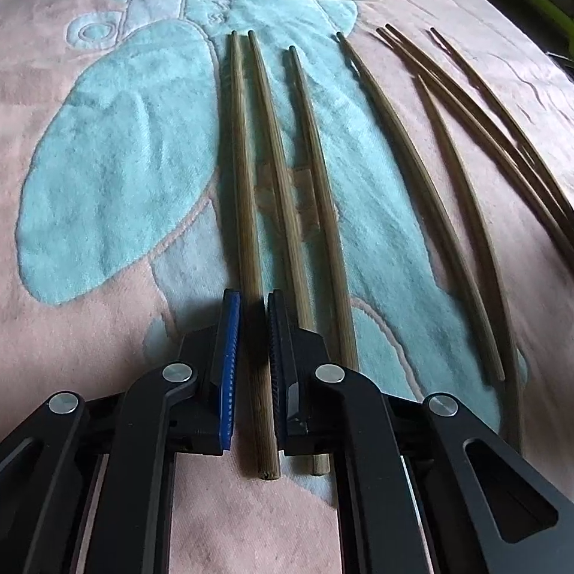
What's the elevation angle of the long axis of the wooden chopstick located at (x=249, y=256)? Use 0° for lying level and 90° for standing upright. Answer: 0°
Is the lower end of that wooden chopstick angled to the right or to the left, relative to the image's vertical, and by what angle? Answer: 4° right
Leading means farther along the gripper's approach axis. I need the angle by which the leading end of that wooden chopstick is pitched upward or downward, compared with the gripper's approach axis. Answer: 42° up
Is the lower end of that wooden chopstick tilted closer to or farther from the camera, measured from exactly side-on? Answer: closer
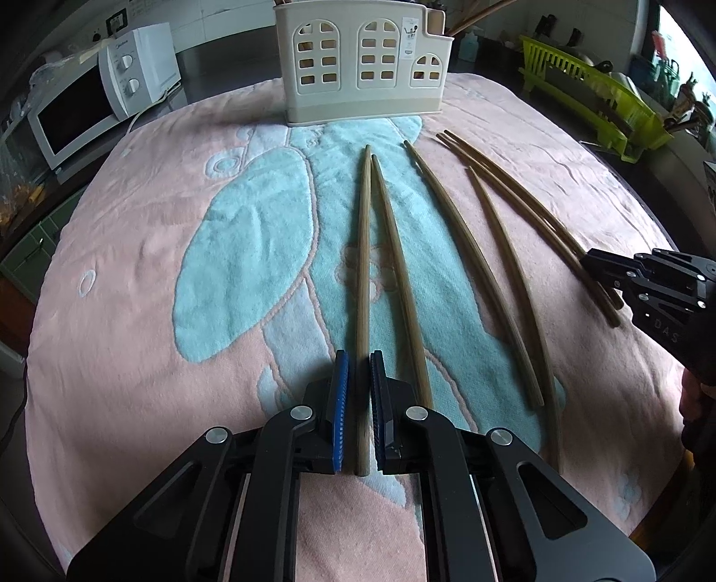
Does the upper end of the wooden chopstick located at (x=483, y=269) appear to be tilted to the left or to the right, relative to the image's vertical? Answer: left
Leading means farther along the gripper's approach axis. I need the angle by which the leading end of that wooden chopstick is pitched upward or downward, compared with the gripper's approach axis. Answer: 44° up
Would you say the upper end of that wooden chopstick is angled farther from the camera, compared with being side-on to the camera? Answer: yes
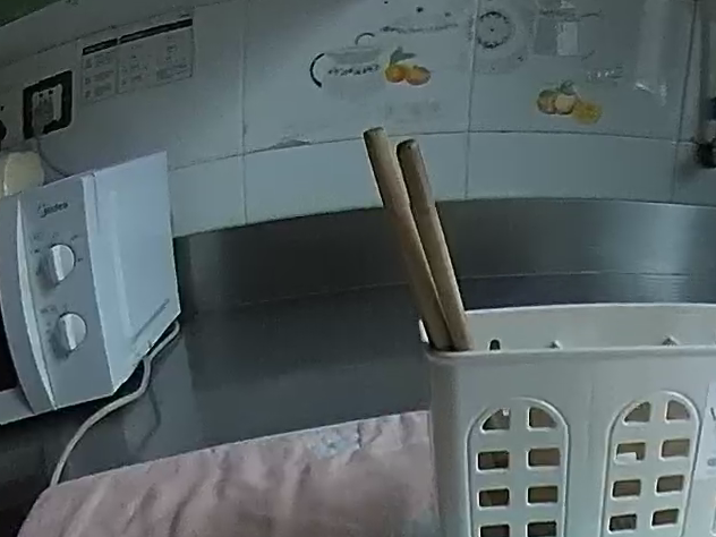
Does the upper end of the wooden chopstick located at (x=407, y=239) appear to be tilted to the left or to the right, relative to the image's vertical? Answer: left
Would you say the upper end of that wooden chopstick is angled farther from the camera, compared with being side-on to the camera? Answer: no
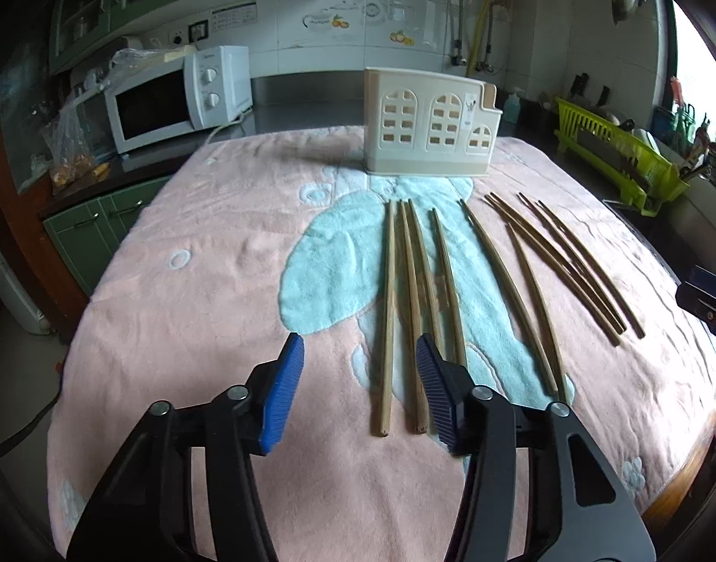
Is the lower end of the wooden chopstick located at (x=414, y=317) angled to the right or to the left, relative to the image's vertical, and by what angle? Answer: 4° right
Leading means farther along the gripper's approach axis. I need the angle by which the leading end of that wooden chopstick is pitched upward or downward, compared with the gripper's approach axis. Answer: 30° up
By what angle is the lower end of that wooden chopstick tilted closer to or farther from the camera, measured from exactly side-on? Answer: 43° closer
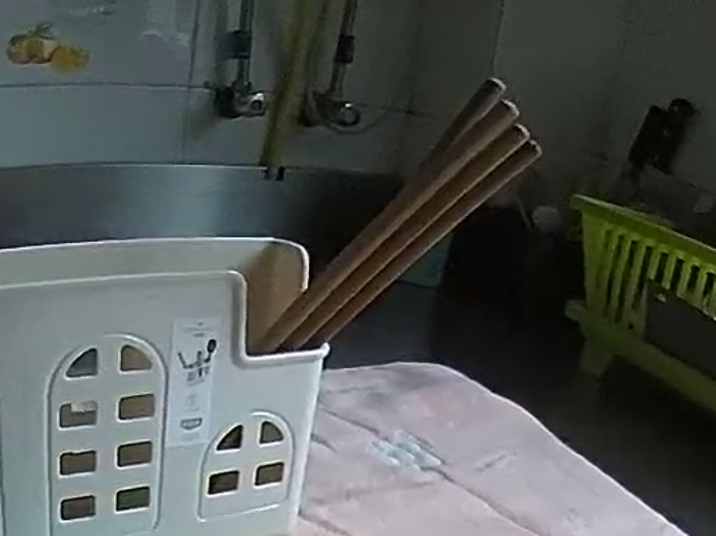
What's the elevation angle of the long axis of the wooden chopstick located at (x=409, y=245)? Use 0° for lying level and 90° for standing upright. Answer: 56°
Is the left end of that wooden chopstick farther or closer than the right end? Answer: farther
